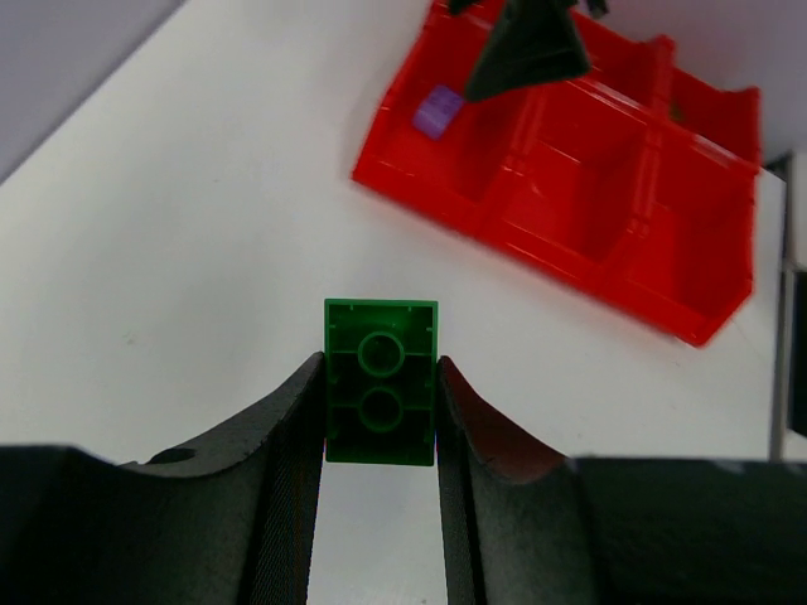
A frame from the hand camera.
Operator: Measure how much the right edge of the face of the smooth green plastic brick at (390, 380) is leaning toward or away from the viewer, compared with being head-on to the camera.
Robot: Toward by 5°
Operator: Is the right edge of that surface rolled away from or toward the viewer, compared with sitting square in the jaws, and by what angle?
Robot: Toward by 3°
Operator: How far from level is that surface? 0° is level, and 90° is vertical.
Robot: 30°
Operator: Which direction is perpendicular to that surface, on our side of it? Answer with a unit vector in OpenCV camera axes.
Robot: x=-0.06, y=0.04, z=-1.00
